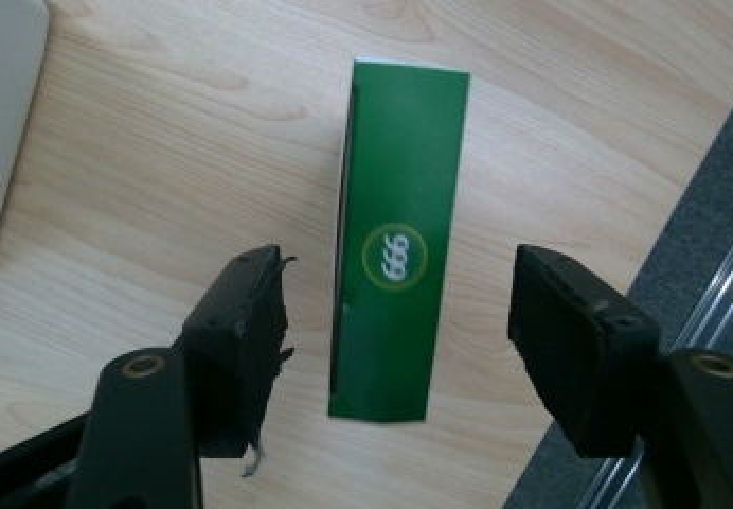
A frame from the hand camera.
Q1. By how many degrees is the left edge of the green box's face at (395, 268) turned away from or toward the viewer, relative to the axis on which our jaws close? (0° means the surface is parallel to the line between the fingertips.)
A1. Toward by 2°

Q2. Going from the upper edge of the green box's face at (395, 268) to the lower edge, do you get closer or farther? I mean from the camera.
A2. Farther

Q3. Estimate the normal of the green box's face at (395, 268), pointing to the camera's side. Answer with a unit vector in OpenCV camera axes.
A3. x=0.05, y=0.20, z=-0.98

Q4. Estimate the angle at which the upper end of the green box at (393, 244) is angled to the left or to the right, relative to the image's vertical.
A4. Right by 6°

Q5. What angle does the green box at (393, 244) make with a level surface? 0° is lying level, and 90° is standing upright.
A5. 0°

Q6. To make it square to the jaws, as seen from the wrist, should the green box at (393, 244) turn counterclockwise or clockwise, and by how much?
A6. Turn it CCW by 5°

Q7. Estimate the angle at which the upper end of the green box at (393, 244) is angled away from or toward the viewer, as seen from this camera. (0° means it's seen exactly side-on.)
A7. Toward by 12°

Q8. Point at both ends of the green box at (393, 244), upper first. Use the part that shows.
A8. (413, 65) and (373, 421)

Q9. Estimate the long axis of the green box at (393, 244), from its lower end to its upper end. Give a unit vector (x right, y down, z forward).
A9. x=0.10, y=-0.97, z=-0.20

